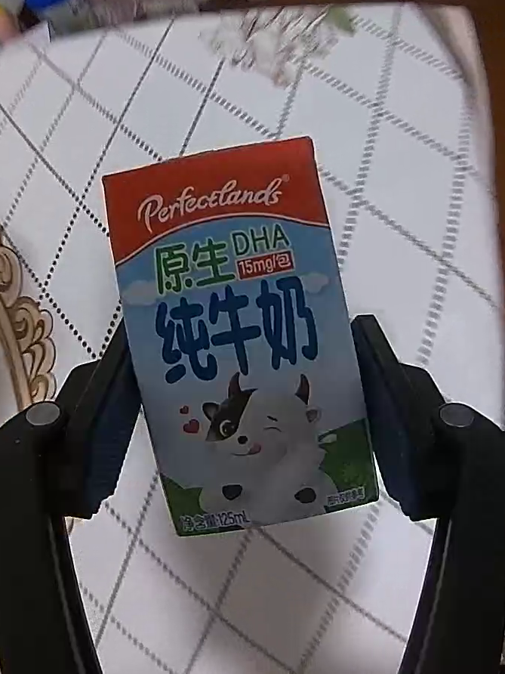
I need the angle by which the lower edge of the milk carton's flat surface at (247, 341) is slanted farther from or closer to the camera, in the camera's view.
Farther from the camera by 6°.
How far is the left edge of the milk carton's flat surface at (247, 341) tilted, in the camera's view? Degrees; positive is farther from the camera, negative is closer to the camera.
2
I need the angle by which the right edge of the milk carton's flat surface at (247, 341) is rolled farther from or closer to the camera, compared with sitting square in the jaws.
Closer to the camera by 2°.
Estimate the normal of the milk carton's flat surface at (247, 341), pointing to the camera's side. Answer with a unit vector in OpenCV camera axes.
x=-0.03, y=0.10, z=-0.99
